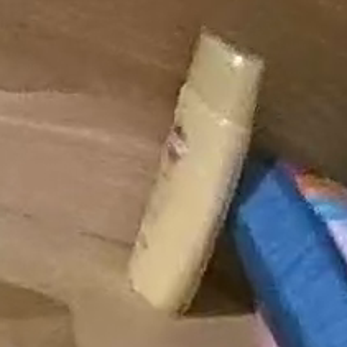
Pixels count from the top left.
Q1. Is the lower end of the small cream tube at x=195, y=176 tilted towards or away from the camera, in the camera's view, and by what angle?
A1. 18° away from the camera

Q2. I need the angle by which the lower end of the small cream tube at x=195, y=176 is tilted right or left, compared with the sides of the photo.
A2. 17° left

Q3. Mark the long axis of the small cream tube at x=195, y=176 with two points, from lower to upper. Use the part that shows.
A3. x=150, y=309 and x=231, y=41

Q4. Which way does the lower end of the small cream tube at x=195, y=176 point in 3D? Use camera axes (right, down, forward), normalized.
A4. (-0.34, 0.89, 0.31)

